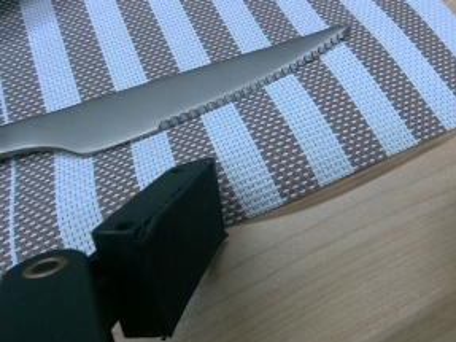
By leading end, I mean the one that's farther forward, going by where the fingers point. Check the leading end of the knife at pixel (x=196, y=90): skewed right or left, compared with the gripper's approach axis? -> Right.
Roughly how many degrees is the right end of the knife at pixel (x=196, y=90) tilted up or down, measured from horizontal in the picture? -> Up by 20°.
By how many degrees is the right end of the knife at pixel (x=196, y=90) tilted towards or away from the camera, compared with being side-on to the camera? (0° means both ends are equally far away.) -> Towards the camera by 3°.
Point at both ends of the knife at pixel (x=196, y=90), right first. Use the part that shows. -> (x=350, y=34) and (x=1, y=160)
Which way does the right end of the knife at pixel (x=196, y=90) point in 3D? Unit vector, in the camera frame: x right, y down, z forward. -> [0.91, -0.40, -0.06]
